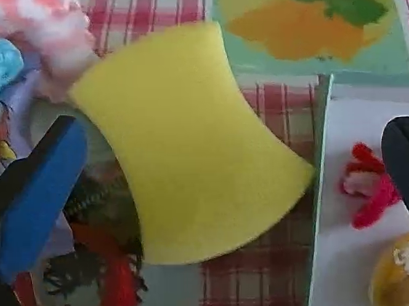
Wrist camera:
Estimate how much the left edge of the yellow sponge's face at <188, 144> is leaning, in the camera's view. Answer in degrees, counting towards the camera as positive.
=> -2
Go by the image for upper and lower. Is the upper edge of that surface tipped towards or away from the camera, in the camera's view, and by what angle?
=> 11° away
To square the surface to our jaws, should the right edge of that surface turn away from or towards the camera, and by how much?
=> Turn it 3° towards the camera
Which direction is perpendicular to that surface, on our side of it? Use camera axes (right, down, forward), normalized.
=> (0.01, -0.17, -0.99)
